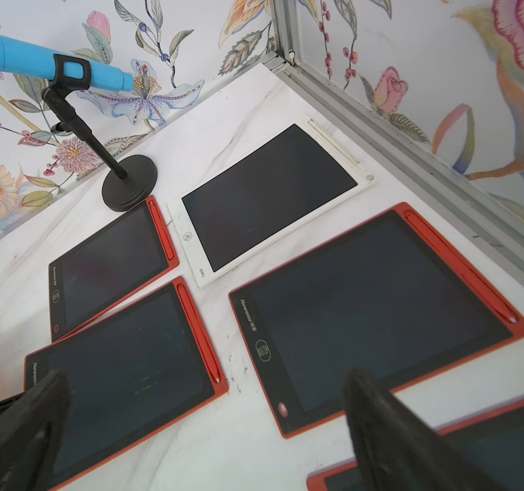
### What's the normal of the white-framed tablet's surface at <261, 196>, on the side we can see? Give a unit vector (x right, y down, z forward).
x=-0.19, y=-0.45, z=-0.87

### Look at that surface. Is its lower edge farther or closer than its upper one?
Closer.

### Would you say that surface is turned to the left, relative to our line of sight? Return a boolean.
True

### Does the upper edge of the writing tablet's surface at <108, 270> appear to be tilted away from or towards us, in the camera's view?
Away.

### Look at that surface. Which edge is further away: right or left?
Left.

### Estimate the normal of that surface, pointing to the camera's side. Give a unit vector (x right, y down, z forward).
x=-0.19, y=-0.46, z=-0.87

